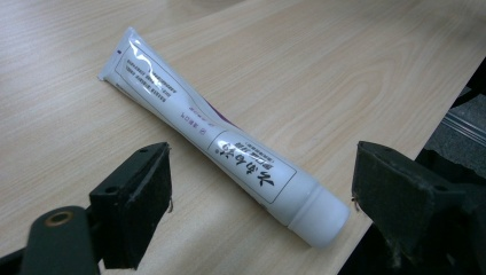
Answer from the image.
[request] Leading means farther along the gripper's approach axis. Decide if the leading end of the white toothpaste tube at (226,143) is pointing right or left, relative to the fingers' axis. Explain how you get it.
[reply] Ends: left (110,47); right (337,234)
Axis, right to left (right, down, forward): x=-0.73, y=-0.58, z=0.37
Fingers: x=0.00, y=-0.30, z=0.95
Result: Left
